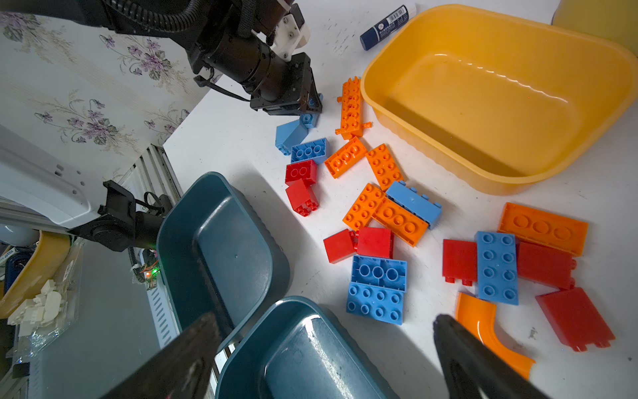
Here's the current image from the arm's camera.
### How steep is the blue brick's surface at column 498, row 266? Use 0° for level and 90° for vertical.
2 deg.

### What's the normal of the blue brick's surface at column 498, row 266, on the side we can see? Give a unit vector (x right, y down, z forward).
(-0.40, -0.32, -0.86)

